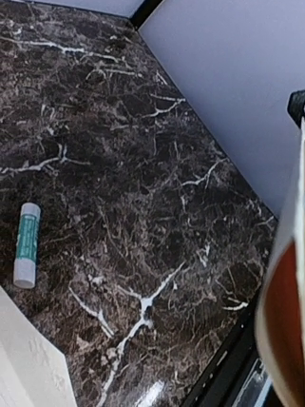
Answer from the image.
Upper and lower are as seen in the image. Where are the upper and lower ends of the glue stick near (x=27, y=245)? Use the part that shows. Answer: (x=31, y=203) and (x=25, y=288)
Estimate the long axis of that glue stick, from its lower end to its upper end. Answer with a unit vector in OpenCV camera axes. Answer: [-0.08, -0.83, 0.55]
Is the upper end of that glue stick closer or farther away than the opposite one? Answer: farther away
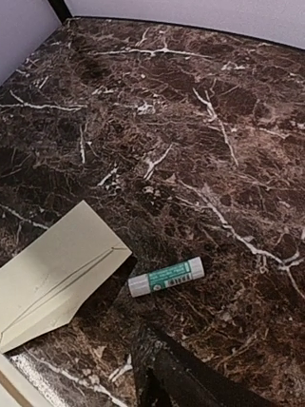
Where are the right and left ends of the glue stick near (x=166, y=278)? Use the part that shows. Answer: (x=203, y=266) and (x=129, y=288)
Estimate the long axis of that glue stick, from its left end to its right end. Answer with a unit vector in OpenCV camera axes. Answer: [0.95, -0.31, -0.02]
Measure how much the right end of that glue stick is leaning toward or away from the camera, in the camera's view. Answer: toward by 2°
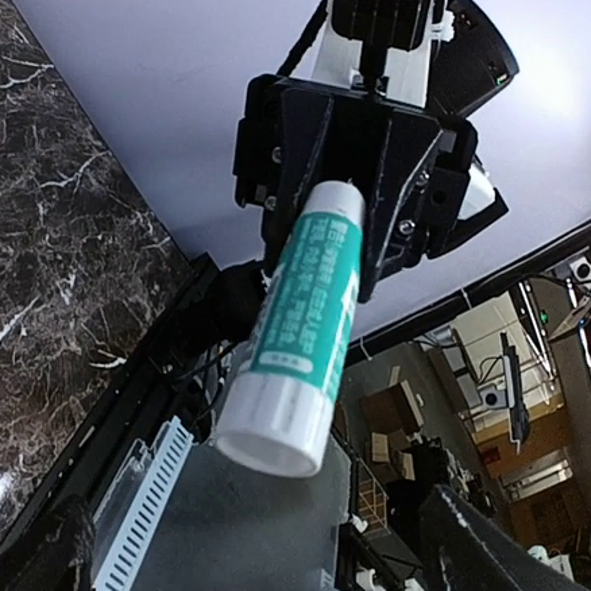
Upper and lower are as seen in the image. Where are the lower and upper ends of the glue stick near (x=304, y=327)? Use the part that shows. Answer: (x=265, y=473) and (x=338, y=181)
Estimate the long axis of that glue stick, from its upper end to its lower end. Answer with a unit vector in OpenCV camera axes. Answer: [-0.22, 0.80, -0.56]
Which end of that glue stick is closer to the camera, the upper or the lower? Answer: lower
